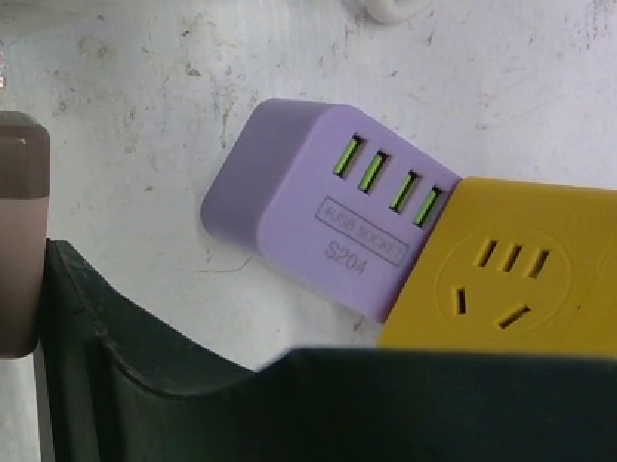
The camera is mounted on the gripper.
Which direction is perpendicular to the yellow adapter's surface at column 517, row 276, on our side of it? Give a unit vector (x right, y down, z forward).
x=-0.64, y=-0.42, z=-0.64
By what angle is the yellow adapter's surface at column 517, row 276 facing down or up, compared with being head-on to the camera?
26° up
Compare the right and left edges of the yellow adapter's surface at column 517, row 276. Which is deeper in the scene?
left
